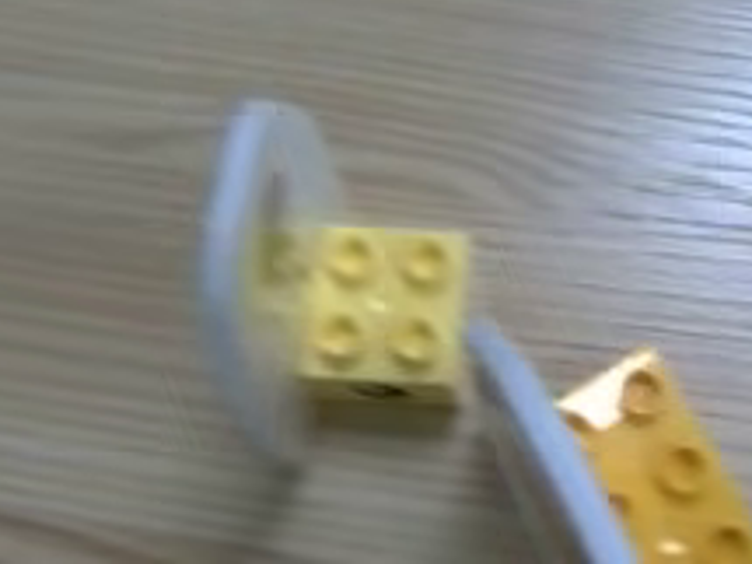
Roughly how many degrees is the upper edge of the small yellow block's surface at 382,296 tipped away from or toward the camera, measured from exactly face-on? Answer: Away from the camera by 12°.
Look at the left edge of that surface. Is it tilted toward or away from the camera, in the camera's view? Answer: Away from the camera.
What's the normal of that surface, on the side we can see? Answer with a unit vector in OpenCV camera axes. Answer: x=-0.21, y=-0.21, z=-0.96
